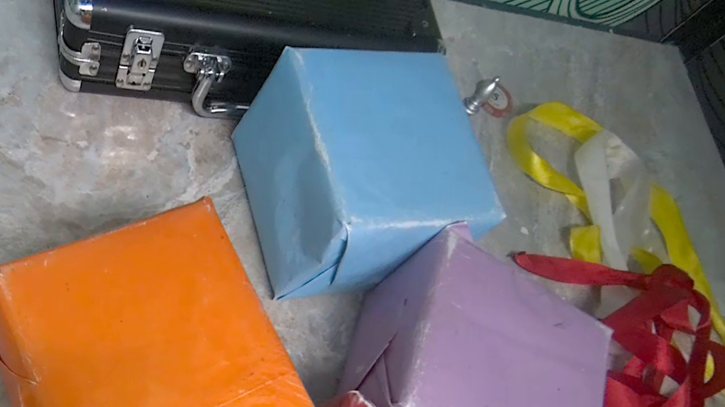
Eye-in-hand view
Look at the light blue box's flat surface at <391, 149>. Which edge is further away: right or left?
The right edge
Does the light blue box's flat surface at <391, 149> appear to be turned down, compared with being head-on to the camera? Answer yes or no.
No
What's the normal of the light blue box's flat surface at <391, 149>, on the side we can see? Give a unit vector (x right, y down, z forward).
[0.56, -0.55, -0.63]
